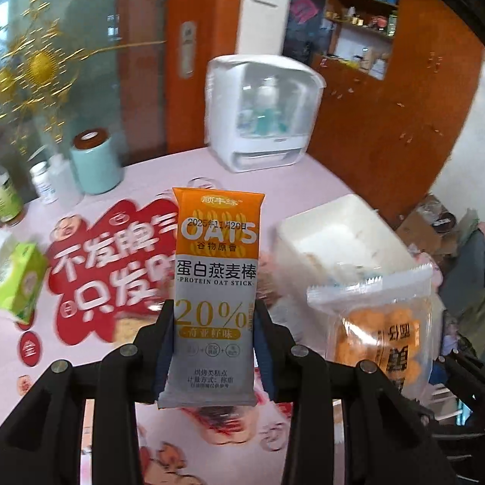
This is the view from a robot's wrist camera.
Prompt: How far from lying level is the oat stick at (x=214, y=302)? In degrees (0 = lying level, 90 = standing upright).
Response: 25 degrees

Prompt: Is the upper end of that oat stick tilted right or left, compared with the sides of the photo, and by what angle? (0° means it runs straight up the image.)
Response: Right by 4 degrees

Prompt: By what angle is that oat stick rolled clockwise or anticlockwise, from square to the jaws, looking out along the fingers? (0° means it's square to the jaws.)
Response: Clockwise by 4 degrees

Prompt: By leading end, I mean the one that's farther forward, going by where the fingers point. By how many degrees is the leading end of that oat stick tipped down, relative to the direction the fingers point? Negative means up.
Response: -62

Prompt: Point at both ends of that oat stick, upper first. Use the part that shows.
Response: (x=221, y=189) and (x=205, y=413)

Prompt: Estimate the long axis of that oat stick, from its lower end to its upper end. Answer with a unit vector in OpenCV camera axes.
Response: (0.04, -0.97, 0.25)

